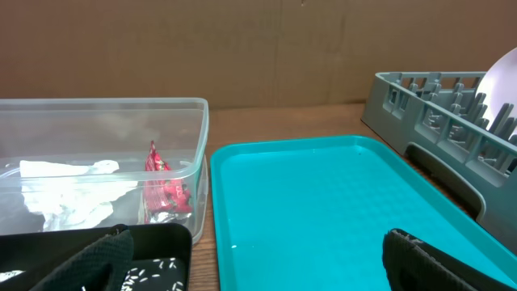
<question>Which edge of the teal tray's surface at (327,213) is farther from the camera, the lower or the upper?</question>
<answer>upper</answer>
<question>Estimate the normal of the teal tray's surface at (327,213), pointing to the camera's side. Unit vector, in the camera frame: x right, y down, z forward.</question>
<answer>x=0.02, y=-0.85, z=-0.52</answer>
